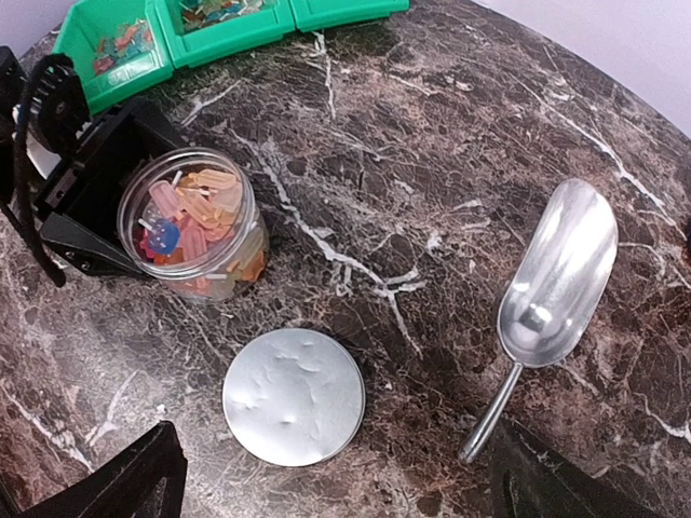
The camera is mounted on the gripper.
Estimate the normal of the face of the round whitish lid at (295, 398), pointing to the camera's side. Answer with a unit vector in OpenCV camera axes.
(-0.03, -0.39, -0.92)
